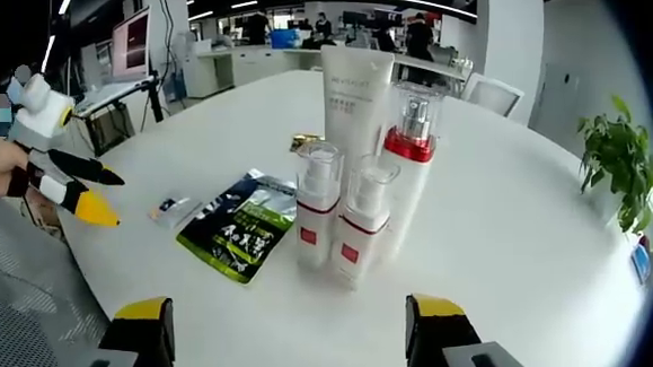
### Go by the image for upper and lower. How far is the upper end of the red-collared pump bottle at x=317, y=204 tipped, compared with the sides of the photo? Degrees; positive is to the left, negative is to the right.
-4

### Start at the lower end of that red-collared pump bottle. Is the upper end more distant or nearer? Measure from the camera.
Nearer.

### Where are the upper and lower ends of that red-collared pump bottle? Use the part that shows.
x=321, y=141 and x=313, y=268

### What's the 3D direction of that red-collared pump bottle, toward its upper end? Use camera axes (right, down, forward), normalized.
x=0.06, y=-0.87, z=-0.48

